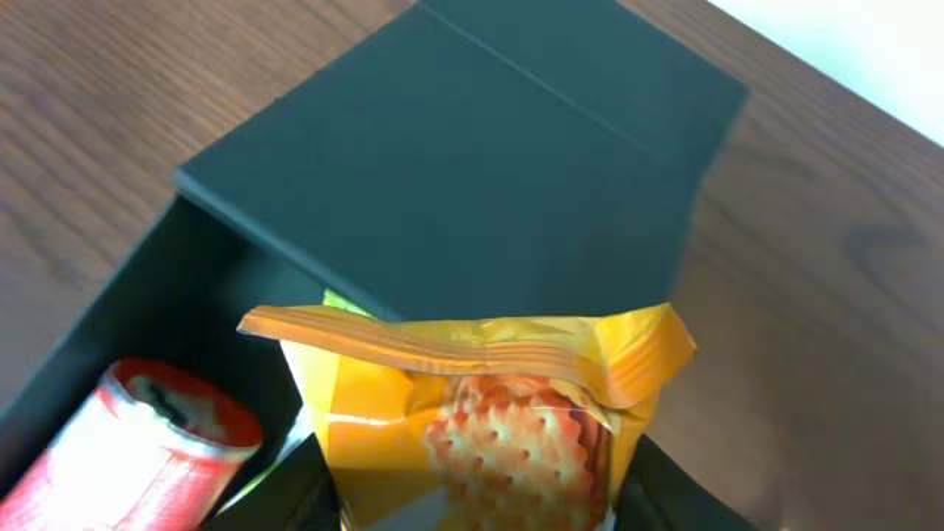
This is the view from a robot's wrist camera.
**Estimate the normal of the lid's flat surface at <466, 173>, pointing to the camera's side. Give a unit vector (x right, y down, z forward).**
[0.37, -0.48, -0.80]

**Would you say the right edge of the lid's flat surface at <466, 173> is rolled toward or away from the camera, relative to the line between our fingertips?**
away

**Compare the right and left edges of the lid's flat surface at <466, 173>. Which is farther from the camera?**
right

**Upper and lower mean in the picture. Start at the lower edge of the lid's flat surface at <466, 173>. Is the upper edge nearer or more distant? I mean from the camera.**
more distant

